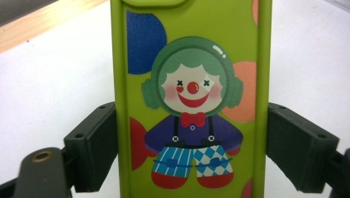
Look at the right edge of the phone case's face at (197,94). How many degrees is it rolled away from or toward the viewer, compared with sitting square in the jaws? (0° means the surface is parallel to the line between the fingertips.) 0 degrees
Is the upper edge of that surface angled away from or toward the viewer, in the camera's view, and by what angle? 5 degrees toward the viewer
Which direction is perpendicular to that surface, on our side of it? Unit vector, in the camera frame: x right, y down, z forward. x=0.00, y=0.12, z=-0.99
